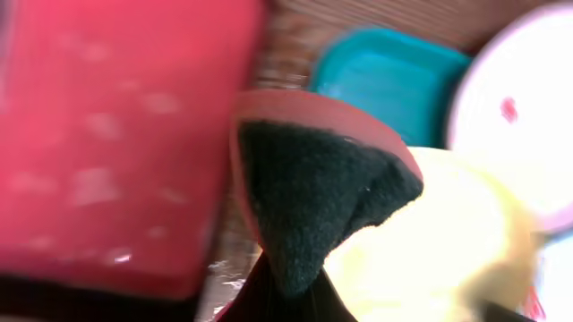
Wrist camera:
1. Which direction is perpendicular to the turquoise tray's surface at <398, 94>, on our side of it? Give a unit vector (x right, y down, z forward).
x=0.14, y=0.13, z=-0.98
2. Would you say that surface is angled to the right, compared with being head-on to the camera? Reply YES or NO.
YES
